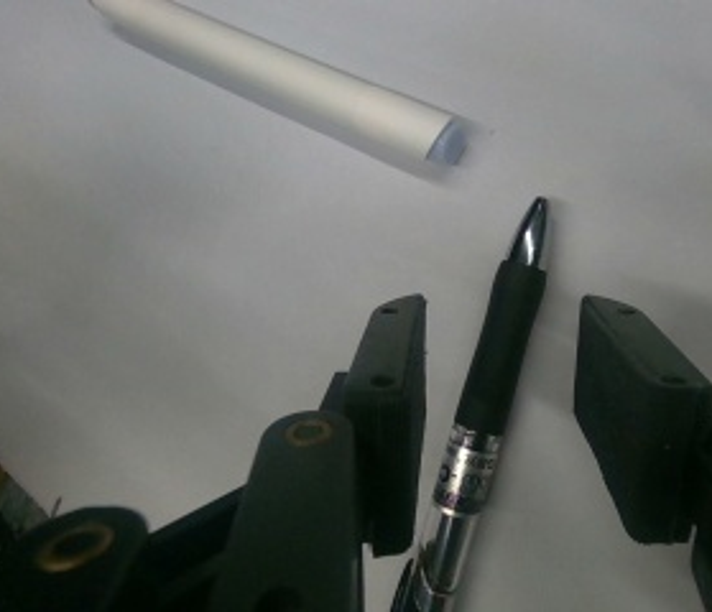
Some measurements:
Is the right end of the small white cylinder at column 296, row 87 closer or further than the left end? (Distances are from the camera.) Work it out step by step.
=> Ends: right column 461, row 152; left column 92, row 7
Axis, left to right (right, down, forward): x=0.73, y=0.44, z=-0.53
Result: closer
